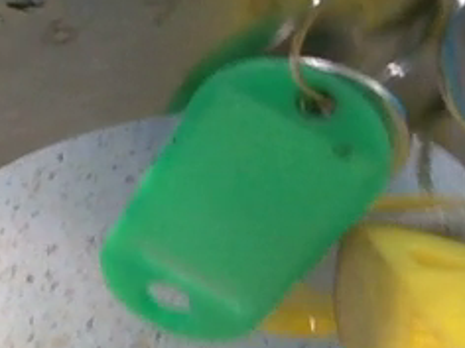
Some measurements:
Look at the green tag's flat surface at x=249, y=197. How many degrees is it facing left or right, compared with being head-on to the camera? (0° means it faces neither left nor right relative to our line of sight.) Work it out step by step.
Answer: Normal (right, down, forward): x=-0.11, y=0.49, z=-0.86
Result: Left by 6 degrees.
